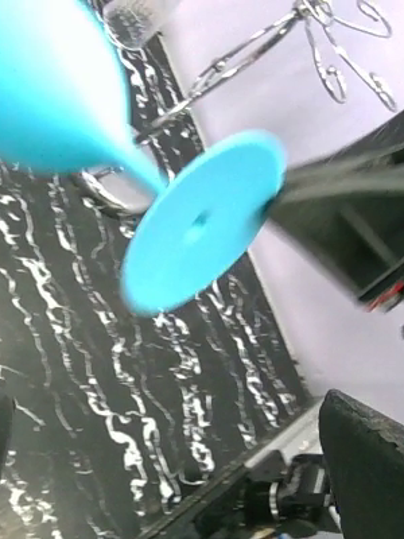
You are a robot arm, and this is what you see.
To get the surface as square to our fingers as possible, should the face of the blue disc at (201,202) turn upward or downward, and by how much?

turn it up by 7°

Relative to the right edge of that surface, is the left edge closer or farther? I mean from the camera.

closer

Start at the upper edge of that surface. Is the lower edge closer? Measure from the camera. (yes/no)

no

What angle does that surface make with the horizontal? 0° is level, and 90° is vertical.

59°

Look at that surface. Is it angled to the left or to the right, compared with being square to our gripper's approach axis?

right

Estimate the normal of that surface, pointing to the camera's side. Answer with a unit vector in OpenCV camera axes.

x=0.62, y=0.63, z=-0.47

